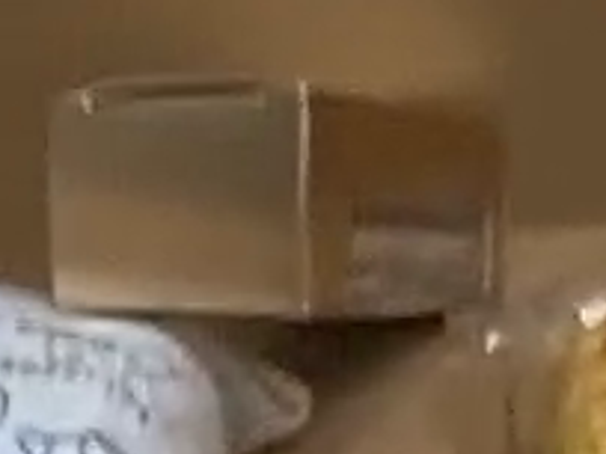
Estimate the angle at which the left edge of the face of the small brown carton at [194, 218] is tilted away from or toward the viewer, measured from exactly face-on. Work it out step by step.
Normal (right, down, forward): (-0.36, 0.11, -0.93)
Result: Away by 24 deg
